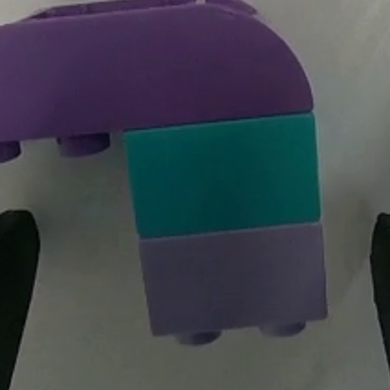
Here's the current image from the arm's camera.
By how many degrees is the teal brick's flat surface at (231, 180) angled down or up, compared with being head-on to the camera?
down by 18°
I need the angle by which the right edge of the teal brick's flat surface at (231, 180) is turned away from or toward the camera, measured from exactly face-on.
away from the camera by 3°
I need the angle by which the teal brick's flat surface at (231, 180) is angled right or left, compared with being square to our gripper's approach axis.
right by 3°
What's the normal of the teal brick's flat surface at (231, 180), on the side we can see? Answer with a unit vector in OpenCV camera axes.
x=0.00, y=0.33, z=-0.94
